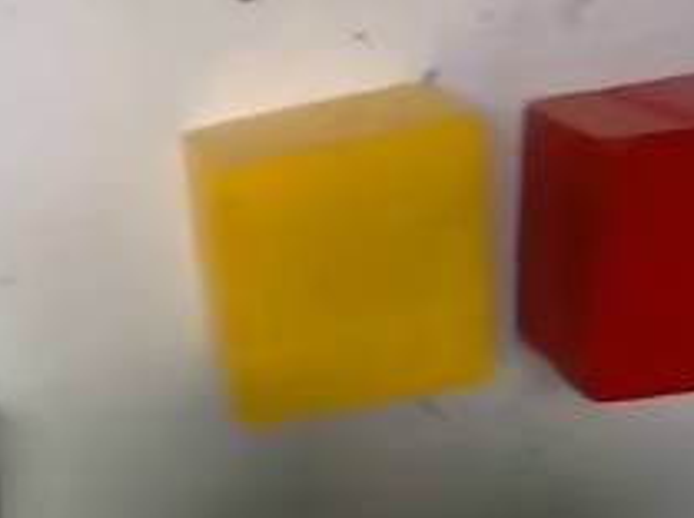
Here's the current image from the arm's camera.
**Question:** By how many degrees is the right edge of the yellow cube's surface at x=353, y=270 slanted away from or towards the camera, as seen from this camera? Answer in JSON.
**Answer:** {"direction": "away", "degrees": 12}

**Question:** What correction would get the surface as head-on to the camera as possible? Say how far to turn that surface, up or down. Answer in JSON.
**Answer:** {"turn": "up", "degrees": 17}

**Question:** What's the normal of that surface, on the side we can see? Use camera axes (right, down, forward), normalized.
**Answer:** (0.20, 0.27, -0.94)

